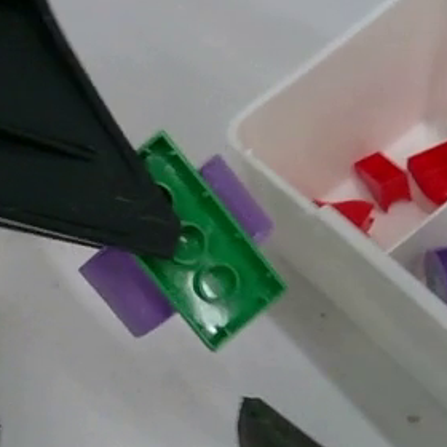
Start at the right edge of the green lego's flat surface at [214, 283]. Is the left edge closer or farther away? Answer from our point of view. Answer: closer
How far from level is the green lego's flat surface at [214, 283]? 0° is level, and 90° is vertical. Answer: 36°
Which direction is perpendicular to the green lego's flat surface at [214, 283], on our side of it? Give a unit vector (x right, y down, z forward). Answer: (0.23, -0.12, -0.97)
